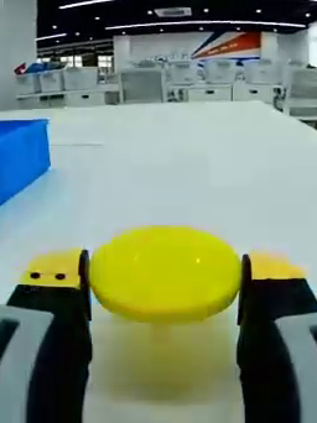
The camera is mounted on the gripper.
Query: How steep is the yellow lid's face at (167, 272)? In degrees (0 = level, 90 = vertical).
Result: 6 deg
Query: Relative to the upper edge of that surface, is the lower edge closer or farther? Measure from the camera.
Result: closer
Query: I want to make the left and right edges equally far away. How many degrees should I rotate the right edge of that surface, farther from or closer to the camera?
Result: turn it 1 deg closer to the camera
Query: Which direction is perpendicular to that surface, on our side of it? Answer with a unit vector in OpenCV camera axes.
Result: (-0.01, -0.81, -0.59)
